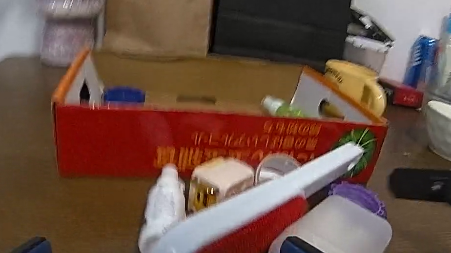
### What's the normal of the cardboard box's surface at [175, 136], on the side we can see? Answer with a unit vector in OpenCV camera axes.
[0.22, 0.44, -0.87]

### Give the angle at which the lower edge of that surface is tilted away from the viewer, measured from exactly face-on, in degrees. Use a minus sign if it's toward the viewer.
28

